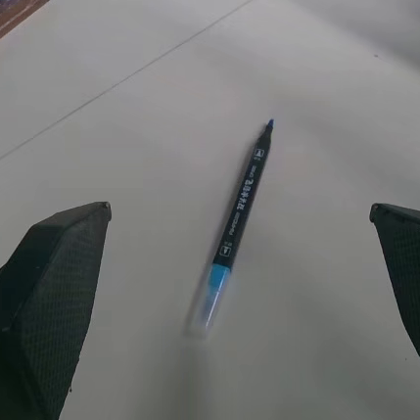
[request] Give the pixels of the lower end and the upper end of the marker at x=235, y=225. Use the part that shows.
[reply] x=196, y=334 and x=272, y=119
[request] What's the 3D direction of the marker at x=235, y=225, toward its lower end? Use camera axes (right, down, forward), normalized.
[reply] (-0.33, 0.84, -0.43)
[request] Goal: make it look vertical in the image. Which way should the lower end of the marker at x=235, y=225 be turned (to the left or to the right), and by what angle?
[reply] Turn it right by 19°
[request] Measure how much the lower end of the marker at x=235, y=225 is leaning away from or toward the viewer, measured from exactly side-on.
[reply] Toward by 27°
